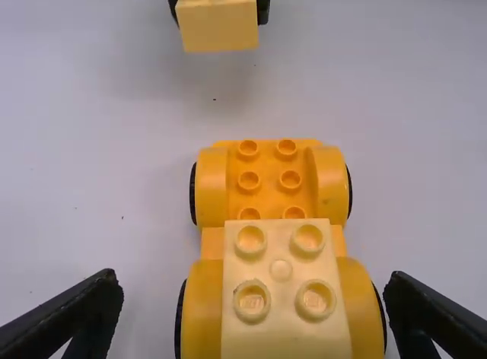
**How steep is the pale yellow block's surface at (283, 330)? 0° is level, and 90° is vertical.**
1 degree.

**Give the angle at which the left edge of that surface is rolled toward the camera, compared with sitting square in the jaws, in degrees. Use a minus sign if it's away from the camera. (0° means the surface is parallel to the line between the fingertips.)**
1

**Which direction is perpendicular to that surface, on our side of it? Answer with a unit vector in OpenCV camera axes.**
[0.00, -0.54, -0.84]

